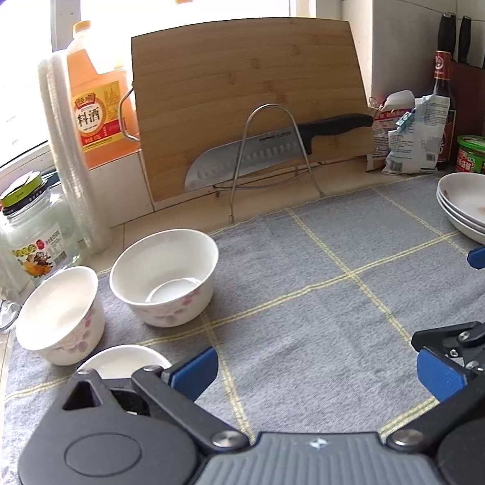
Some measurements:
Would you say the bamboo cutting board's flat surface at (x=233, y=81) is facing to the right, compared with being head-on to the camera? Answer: Yes
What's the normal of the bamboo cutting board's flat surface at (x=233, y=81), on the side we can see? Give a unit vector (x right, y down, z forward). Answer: (0.21, 0.14, -0.97)
